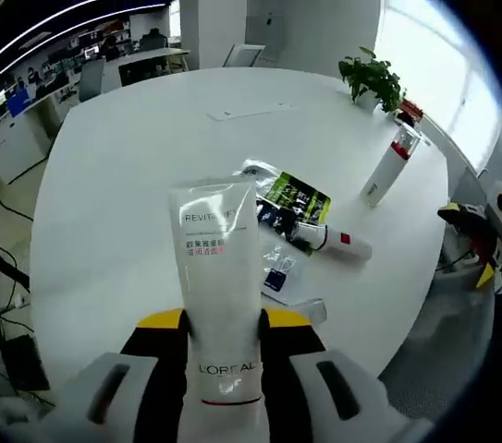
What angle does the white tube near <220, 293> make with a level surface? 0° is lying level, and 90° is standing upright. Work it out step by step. Ends: lower <230, 404>; upper <210, 179>
Axis, upper to lower (right, down, forward): [0.09, 1.00, -0.01]
Up: [0.15, -0.55, -0.82]
Result: 32°
